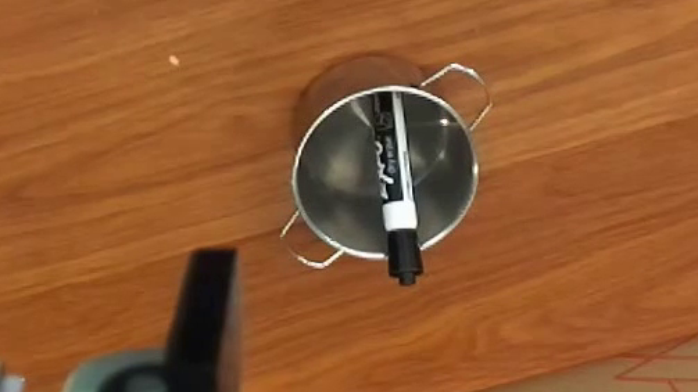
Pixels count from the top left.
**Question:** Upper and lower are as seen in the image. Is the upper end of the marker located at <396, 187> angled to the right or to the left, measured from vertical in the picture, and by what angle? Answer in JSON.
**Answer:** {"direction": "left", "degrees": 6}

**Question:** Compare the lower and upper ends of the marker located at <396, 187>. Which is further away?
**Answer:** the upper end

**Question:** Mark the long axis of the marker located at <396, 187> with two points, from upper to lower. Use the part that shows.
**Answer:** <386, 91> and <406, 285>

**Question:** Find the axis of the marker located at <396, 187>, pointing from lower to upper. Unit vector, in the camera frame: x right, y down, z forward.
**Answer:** [-0.09, -0.97, 0.21]

